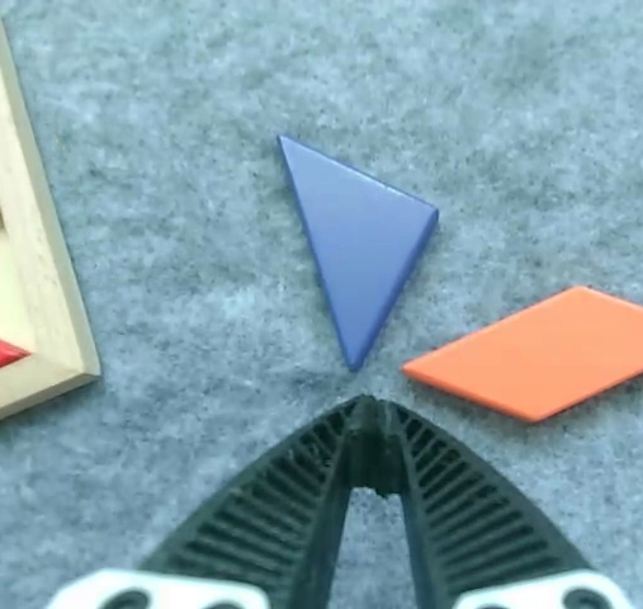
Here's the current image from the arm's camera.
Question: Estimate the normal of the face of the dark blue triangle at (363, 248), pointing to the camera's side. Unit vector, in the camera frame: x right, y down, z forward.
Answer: (-0.17, -0.23, -0.96)

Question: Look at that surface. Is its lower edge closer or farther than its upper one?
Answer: closer

